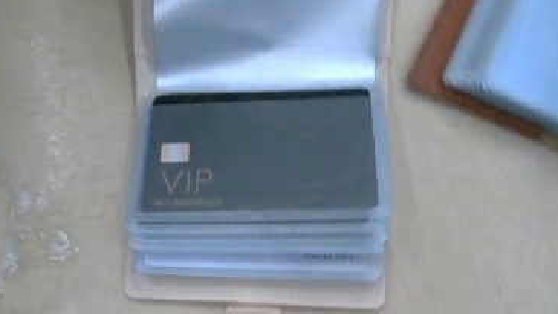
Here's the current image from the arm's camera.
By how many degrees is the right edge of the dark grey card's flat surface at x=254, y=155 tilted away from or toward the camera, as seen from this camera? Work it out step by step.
Normal (right, down, forward): x=-0.07, y=-0.42, z=-0.91
Result: toward by 7°
